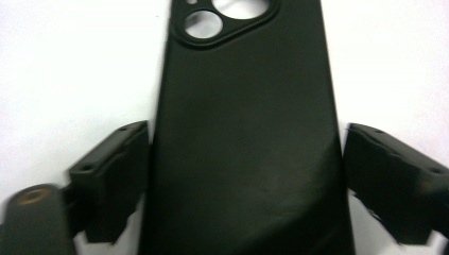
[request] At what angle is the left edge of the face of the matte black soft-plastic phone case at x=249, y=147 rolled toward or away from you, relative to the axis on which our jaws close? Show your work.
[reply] Normal (right, down, forward): (-0.02, -0.27, -0.96)
Line between the fingertips: (1.00, 0.00, 0.00)
Result: 1 degree away
